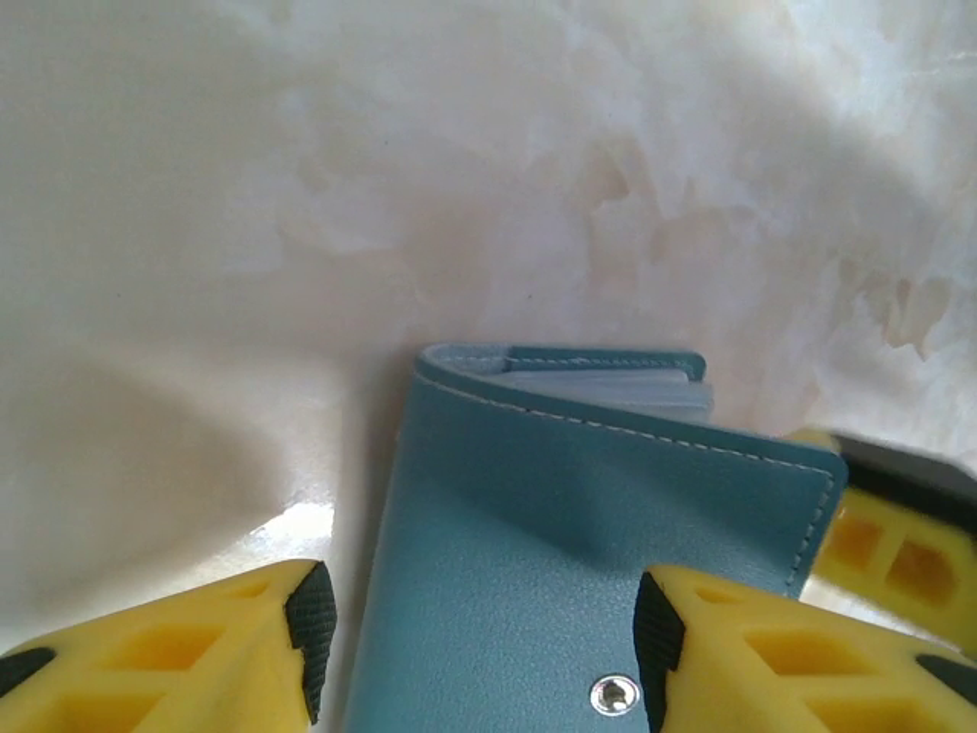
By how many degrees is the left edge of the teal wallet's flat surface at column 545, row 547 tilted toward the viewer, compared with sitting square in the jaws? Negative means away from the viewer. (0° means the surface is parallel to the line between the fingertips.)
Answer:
1
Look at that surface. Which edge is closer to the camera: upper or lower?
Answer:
The upper edge.
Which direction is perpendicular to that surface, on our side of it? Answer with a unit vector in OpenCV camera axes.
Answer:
x=0.02, y=0.24, z=-0.97
